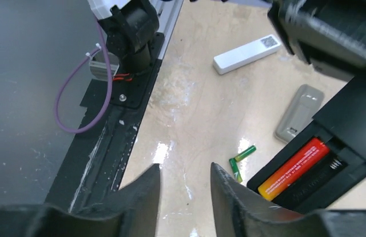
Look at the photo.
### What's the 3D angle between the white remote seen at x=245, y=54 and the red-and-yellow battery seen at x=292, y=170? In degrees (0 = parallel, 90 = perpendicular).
34°

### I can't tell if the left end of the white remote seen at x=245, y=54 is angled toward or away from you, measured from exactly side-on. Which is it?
toward me

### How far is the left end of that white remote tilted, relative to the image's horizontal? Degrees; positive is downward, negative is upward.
22

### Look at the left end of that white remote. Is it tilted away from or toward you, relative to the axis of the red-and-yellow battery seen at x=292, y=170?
toward me

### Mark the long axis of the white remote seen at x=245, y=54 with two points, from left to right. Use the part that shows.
x=214, y=67 and x=280, y=40

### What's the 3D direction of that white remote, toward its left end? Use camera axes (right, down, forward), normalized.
(-0.90, 0.40, -0.19)

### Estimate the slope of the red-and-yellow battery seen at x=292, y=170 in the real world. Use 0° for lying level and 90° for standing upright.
31°

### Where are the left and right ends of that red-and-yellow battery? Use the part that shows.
x=262, y=196 and x=323, y=142

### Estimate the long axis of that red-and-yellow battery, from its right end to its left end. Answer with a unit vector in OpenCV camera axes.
(-0.65, 0.73, 0.21)

